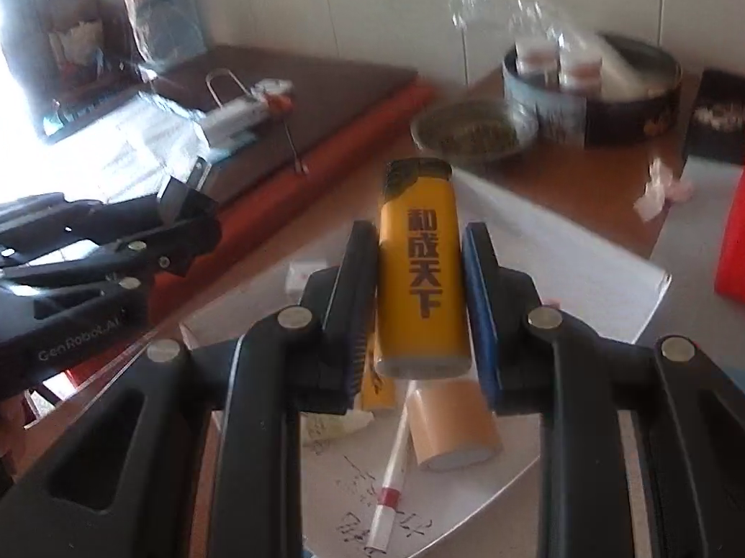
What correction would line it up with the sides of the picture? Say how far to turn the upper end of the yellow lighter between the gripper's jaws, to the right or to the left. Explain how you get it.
Ends: upper (415, 158); lower (424, 379)
Result: turn it 2 deg right
